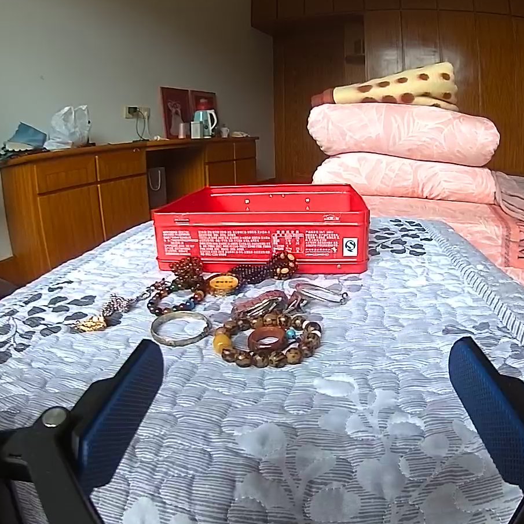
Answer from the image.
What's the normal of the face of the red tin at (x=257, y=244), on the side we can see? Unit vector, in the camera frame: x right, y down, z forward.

[-0.14, 0.31, -0.94]

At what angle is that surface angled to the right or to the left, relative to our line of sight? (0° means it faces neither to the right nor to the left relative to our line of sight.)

left by 9 degrees

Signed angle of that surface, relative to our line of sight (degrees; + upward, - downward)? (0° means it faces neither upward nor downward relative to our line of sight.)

-15

